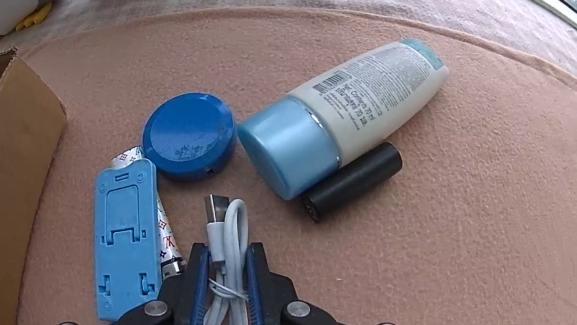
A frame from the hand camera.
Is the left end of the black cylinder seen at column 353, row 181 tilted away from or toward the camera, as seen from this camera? toward the camera
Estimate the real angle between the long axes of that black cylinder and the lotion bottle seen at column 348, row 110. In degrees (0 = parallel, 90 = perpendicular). 6°
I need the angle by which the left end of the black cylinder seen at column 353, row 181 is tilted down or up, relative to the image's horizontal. 33° down
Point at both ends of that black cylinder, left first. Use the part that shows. column 306, row 210 and column 398, row 151
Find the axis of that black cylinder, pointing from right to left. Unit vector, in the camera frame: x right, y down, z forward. (-0.84, 0.47, -0.26)
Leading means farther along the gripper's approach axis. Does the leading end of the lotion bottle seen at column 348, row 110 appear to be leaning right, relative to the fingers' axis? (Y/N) Y
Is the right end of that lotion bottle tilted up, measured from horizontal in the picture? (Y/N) Y
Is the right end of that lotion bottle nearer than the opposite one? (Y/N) N
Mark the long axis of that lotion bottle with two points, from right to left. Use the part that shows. column 437, row 50 and column 256, row 169
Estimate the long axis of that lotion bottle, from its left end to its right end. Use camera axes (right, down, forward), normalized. (0.79, -0.52, 0.33)
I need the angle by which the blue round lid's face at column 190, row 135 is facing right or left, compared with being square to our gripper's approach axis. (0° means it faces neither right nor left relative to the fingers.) 11° left
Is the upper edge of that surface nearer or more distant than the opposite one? more distant
